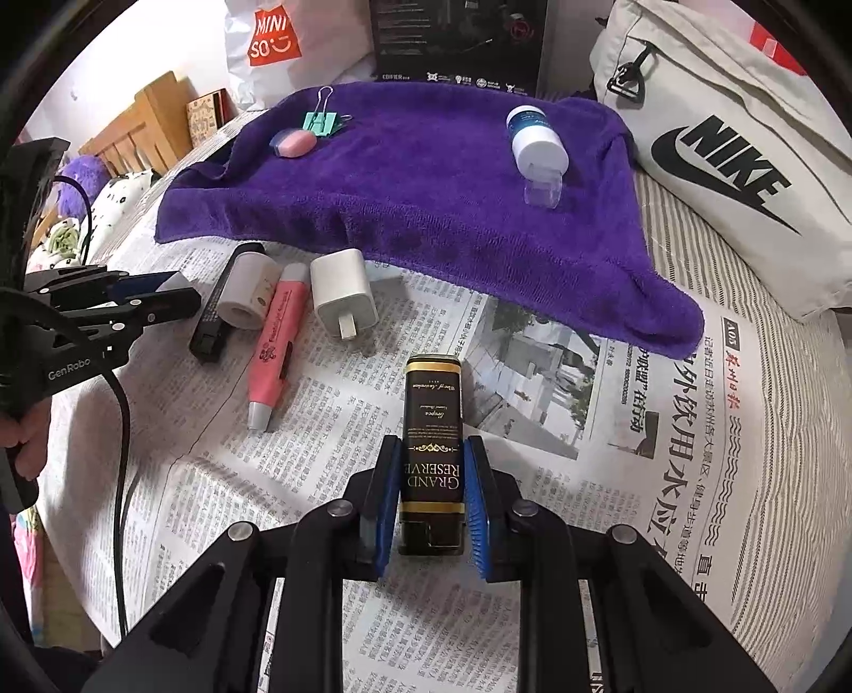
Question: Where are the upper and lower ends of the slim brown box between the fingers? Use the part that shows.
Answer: (432, 354) and (433, 555)

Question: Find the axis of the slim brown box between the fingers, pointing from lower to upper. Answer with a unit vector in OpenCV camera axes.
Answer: [0.00, -0.84, 0.54]

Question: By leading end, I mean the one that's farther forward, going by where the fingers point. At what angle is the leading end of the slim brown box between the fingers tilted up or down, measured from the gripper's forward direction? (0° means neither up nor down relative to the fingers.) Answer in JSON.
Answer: {"direction": "up", "degrees": 46}

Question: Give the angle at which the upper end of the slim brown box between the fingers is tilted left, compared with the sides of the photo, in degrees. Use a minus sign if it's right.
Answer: 0

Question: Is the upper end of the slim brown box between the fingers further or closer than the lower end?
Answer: further

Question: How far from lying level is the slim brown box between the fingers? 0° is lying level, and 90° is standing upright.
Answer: 3 degrees

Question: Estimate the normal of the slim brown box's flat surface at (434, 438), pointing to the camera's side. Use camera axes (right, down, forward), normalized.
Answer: [0.06, -0.55, -0.83]

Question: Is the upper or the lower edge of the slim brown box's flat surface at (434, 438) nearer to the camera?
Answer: the lower edge

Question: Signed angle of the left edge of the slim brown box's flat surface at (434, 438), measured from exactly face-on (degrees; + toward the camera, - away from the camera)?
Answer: 5

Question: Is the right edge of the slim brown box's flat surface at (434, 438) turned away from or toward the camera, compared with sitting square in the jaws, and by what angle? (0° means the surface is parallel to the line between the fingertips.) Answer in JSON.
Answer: {"direction": "away", "degrees": 4}

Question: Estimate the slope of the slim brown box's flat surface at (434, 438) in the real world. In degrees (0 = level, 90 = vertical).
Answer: 8 degrees

